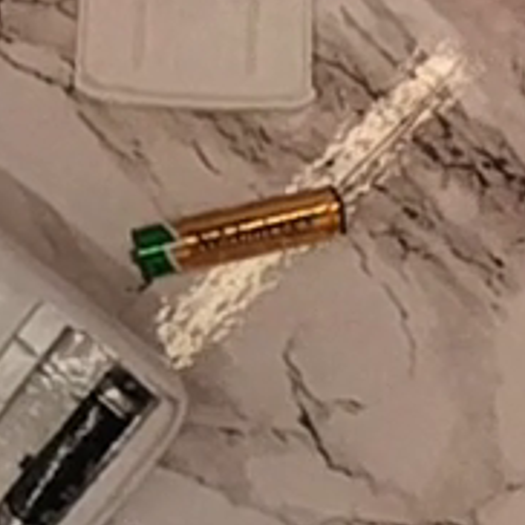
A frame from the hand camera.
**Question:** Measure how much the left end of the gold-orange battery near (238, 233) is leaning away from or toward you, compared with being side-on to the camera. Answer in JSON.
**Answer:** {"direction": "toward", "degrees": 8}

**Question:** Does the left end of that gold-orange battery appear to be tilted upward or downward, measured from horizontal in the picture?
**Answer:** Down

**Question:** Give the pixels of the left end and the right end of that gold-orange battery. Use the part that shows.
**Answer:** (132, 258) and (344, 209)

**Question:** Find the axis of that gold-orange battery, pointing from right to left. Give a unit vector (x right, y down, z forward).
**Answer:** [-0.96, 0.23, -0.15]

